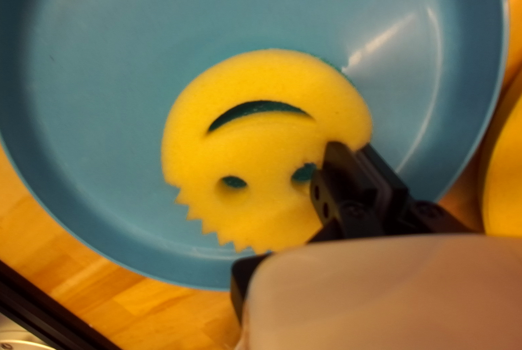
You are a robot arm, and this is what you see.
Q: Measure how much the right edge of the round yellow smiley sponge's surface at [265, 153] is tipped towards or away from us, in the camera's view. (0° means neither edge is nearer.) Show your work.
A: Normal (right, down, forward): [0.02, 0.54, -0.84]
Result: 2° away
